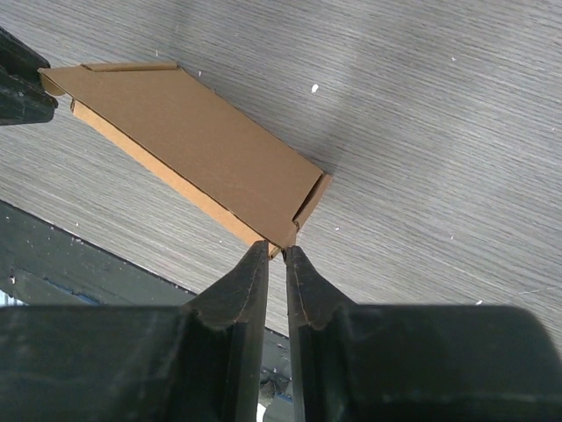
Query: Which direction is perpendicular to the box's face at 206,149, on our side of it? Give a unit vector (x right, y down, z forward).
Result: x=0.51, y=-0.70, z=-0.50
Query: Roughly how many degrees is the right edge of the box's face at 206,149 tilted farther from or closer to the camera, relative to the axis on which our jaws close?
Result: 30 degrees farther from the camera.
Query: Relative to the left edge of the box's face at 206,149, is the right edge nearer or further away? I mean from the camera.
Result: Further away.
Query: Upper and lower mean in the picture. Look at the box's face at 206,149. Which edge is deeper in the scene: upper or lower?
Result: The upper edge.
